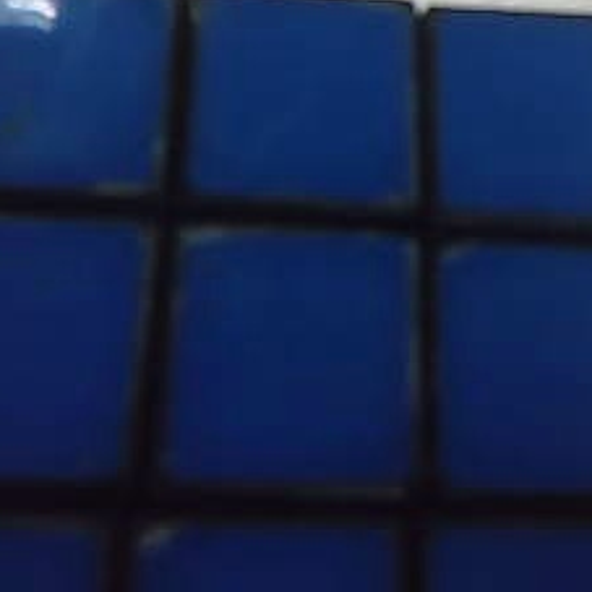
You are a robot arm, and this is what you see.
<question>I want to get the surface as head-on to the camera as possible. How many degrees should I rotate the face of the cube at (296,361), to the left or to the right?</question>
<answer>turn it to the left by 5°</answer>
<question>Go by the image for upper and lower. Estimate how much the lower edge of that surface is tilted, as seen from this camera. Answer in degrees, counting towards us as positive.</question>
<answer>5</answer>
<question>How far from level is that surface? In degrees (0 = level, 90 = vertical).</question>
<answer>13°</answer>
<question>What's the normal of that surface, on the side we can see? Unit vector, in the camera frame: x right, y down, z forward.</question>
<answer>(0.09, -0.14, -0.99)</answer>
